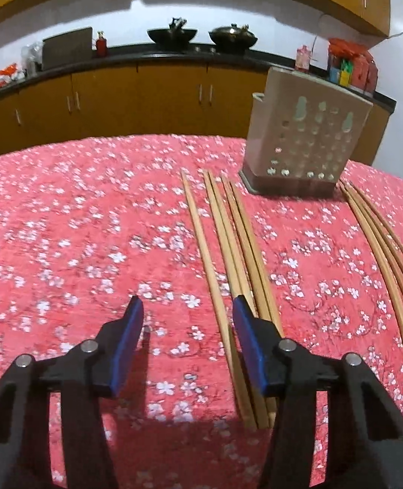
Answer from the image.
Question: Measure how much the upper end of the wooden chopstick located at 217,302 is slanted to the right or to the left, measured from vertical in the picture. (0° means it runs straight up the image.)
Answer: 15° to the left.

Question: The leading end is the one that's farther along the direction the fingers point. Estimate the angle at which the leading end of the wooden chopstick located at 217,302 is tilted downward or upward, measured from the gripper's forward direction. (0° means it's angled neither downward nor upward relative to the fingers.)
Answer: 33° upward.

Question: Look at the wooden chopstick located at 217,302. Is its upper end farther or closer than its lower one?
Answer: Farther.

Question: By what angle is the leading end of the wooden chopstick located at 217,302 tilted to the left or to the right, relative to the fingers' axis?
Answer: 11° to the left.

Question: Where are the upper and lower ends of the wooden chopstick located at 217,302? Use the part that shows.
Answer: 182,172 and 249,429

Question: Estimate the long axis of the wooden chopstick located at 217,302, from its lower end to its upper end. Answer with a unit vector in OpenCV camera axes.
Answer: [-0.20, -0.74, 0.64]

